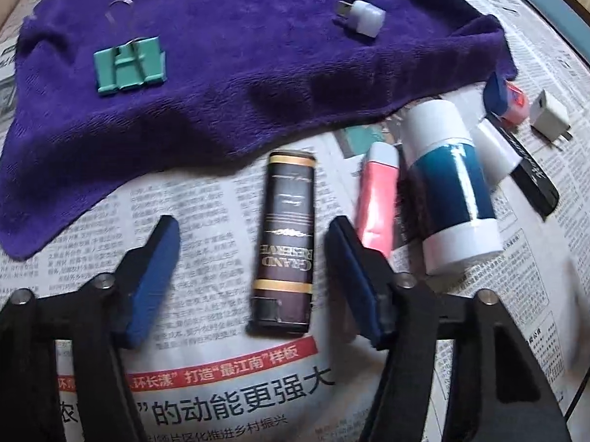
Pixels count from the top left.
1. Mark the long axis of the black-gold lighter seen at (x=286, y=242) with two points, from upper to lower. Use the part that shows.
(x=291, y=150) and (x=278, y=333)
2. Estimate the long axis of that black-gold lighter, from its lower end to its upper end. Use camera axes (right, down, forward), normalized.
x=0.04, y=-0.94, z=0.35
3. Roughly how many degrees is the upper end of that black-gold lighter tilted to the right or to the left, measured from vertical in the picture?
4 degrees right
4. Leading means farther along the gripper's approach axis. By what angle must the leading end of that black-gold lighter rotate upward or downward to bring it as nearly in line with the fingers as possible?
turn it 41 degrees down
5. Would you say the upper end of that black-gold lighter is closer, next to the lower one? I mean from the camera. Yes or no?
no
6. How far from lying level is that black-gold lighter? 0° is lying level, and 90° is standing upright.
0 degrees
